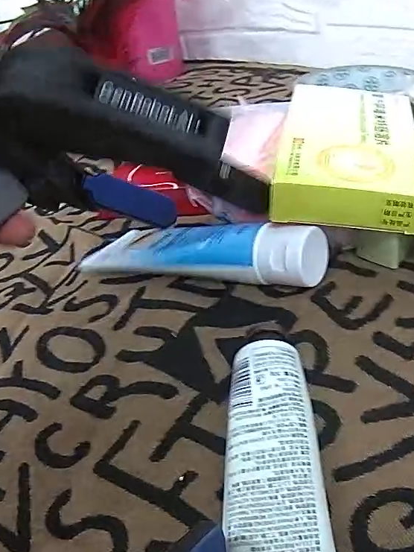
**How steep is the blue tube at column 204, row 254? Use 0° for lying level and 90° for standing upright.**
6 degrees.

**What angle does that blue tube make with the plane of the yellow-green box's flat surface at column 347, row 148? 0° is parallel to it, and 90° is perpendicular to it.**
16 degrees.

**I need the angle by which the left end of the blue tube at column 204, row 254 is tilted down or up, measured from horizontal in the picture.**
Up by 1 degree.

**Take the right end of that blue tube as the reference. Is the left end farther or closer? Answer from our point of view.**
Farther.

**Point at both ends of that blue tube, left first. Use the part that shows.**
column 78, row 254 and column 330, row 259

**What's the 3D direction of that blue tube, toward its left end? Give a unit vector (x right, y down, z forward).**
[-0.79, -0.05, 0.61]

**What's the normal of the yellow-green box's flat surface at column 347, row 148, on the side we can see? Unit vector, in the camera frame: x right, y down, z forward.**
[-0.10, -0.76, -0.64]

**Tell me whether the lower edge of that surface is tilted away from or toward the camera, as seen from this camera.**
Toward.

